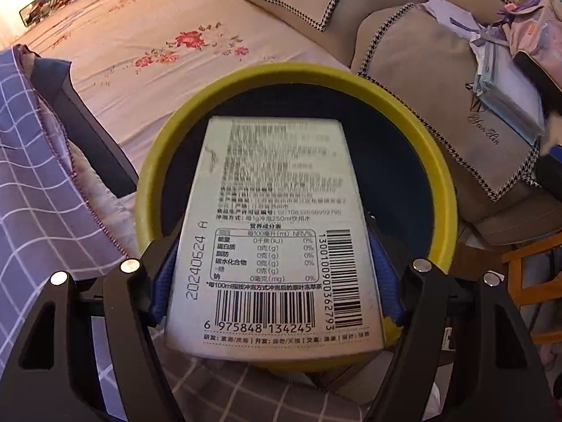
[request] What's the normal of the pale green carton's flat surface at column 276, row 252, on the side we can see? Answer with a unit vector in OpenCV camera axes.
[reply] x=0.05, y=-0.53, z=-0.85
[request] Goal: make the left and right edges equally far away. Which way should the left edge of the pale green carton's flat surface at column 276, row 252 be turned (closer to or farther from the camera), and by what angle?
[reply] Turn it 2 deg farther from the camera.
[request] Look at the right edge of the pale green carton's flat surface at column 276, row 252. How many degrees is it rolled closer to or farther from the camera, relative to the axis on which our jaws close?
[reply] 1 deg farther.
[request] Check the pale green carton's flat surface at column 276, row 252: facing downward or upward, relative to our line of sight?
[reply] Up.
